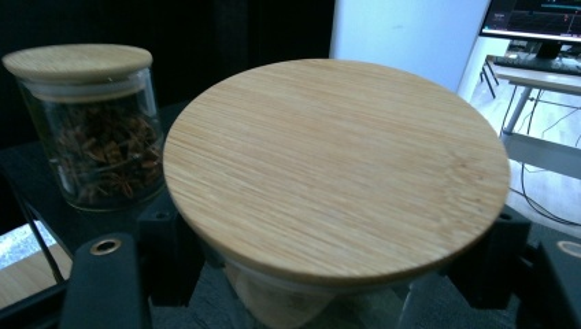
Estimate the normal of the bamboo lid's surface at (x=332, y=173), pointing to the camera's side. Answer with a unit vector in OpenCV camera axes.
x=-0.01, y=-0.70, z=-0.71
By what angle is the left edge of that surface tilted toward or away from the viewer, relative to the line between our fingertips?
Away by 1 deg
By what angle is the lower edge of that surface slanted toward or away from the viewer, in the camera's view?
Toward by 43 deg
